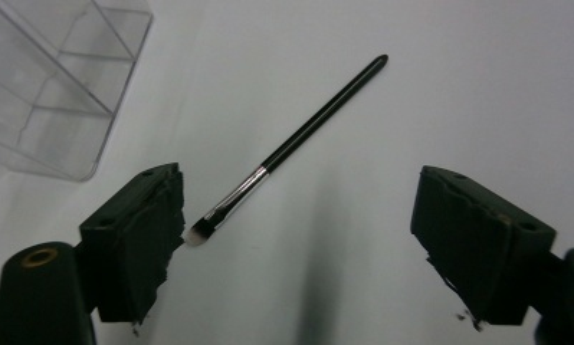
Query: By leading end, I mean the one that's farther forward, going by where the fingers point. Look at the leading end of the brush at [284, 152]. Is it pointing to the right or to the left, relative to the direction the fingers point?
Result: to the right
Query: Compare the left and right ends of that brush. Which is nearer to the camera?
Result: the left end
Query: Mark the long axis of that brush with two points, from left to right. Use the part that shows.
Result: [188, 243] and [386, 55]
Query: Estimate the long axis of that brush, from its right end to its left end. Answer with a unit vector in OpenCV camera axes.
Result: (-0.70, 0.68, -0.21)
